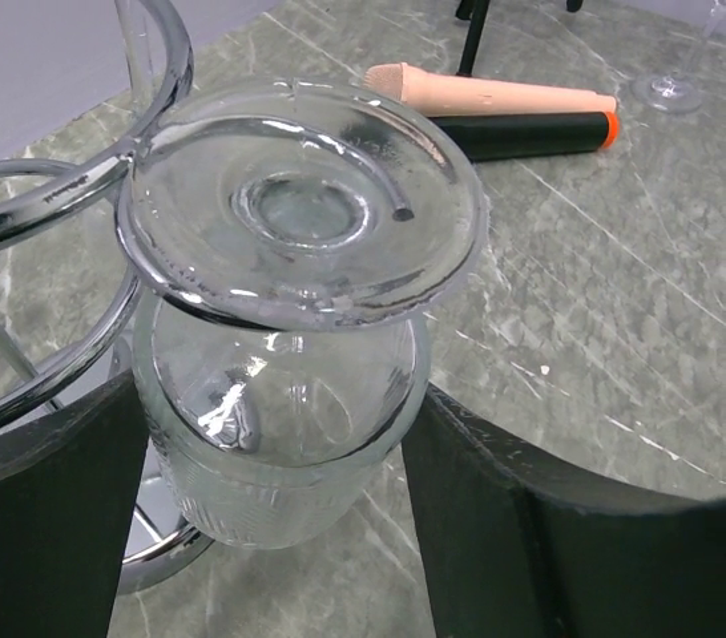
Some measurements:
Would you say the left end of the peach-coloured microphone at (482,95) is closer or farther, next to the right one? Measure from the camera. closer
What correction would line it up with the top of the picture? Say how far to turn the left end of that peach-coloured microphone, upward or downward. turn it 4° down
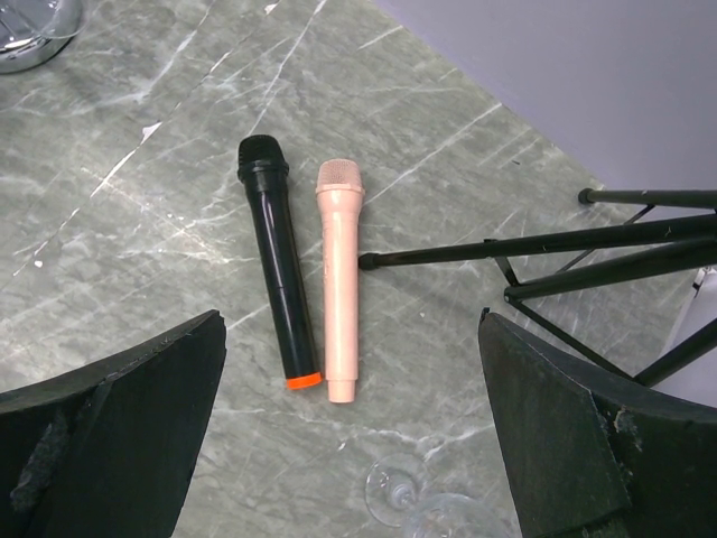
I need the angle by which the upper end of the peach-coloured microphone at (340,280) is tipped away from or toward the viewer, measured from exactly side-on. 4° away
